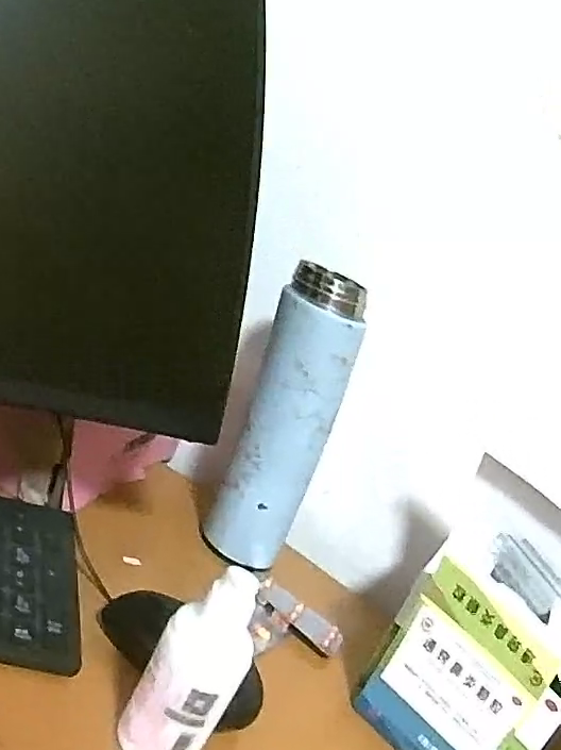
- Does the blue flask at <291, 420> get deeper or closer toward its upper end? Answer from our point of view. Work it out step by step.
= Ends: upper <334, 271>; lower <234, 564>
Axis, lower to upper (right, down, forward): x=0.34, y=-0.91, z=-0.24
Result: closer
